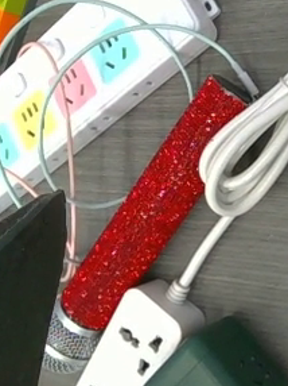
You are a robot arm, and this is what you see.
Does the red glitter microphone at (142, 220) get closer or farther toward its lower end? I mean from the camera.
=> Farther.
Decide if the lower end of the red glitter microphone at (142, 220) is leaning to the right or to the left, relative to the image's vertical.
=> Left.
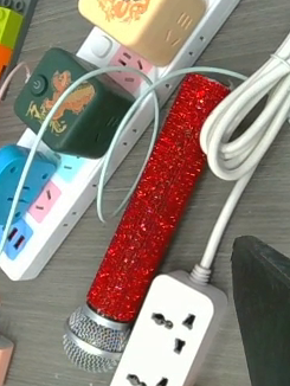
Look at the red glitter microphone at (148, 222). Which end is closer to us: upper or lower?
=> Upper.
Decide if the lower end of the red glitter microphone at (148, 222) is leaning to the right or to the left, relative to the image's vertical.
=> Left.
